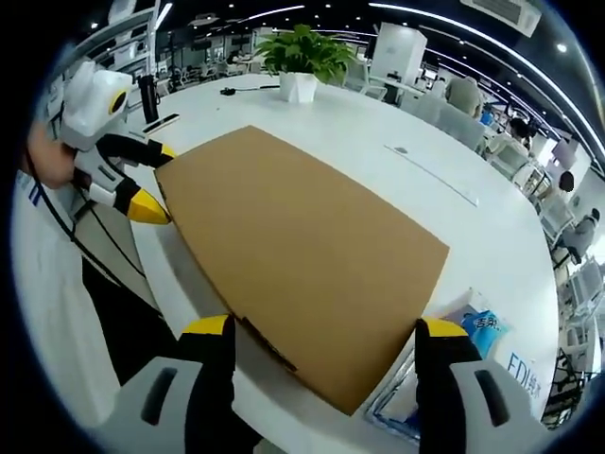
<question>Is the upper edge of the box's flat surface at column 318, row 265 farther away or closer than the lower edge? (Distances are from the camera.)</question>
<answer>Farther away.</answer>
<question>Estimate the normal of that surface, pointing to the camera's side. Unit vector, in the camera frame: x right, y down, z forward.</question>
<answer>x=0.05, y=-0.63, z=-0.77</answer>
